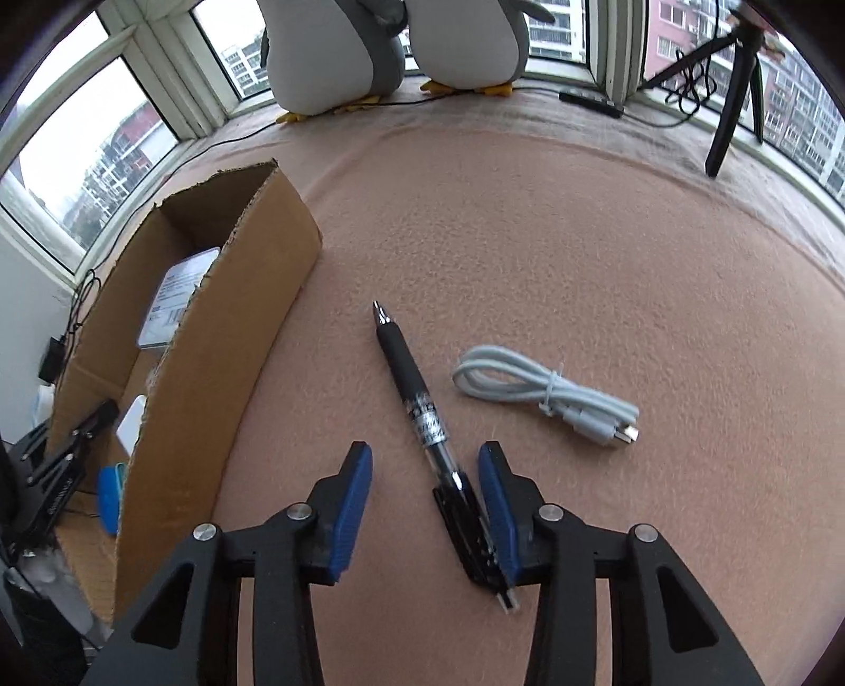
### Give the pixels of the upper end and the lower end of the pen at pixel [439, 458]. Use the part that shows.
[378, 300] and [504, 613]

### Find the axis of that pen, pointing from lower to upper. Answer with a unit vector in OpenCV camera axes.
x=-0.35, y=-0.82, z=0.45

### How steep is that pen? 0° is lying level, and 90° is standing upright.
2 deg

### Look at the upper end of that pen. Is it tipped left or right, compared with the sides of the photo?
left

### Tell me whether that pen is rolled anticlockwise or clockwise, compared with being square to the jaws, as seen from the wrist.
anticlockwise

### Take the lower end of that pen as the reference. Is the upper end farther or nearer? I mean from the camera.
farther

